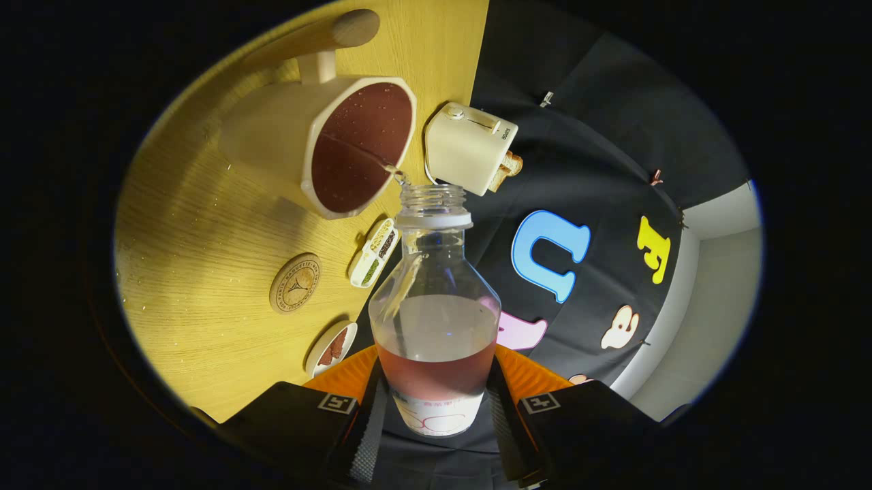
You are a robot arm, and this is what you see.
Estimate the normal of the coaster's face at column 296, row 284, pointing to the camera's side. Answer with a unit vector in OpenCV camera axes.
[0.95, 0.29, -0.14]
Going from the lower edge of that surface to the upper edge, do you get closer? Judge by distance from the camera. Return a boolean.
True
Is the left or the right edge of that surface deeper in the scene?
Right.
